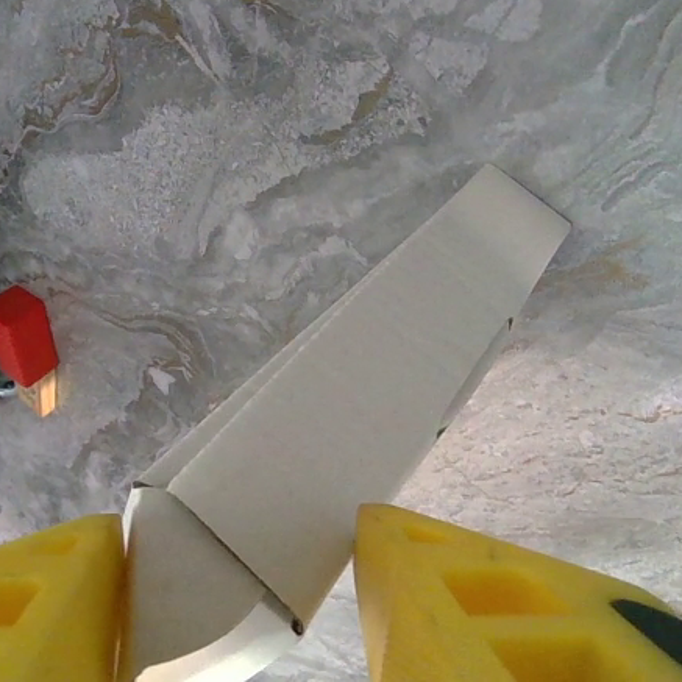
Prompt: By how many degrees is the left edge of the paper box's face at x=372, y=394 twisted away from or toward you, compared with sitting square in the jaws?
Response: 19° toward me.

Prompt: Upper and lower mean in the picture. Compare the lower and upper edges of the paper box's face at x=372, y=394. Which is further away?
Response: The upper edge.

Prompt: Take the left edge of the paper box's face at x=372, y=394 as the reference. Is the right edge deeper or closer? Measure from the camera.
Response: Deeper.

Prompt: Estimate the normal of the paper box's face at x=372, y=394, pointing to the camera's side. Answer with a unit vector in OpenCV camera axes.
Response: [0.44, -0.45, -0.77]

